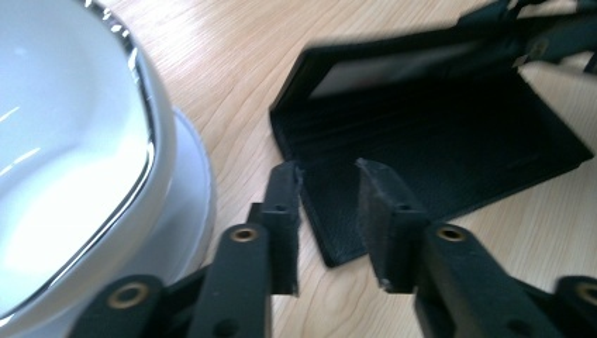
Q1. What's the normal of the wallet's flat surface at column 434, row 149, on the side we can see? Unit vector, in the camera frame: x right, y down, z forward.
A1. [0.12, -0.37, -0.92]

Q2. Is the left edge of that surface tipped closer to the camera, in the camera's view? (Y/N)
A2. Y

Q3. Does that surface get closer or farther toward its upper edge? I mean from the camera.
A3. farther

